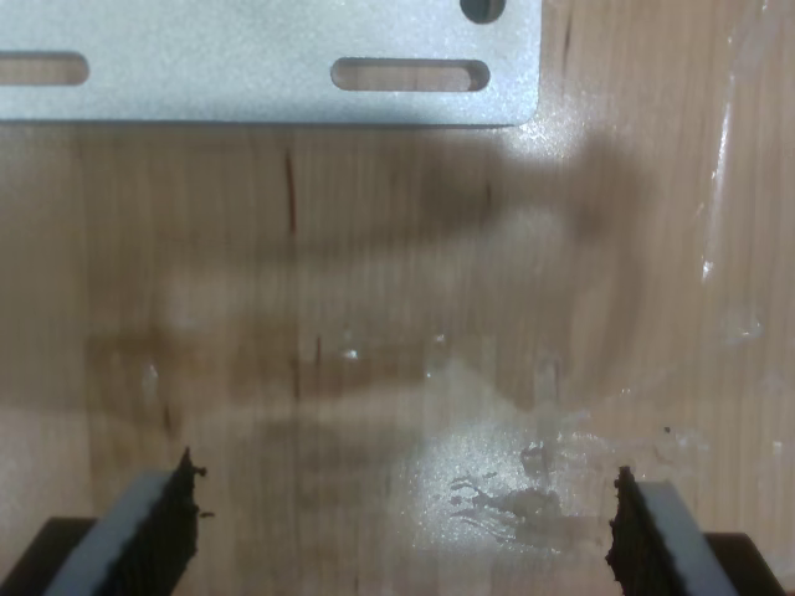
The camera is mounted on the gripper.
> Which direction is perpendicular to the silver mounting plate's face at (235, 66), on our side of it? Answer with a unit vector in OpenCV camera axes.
(0.11, 0.19, -0.98)
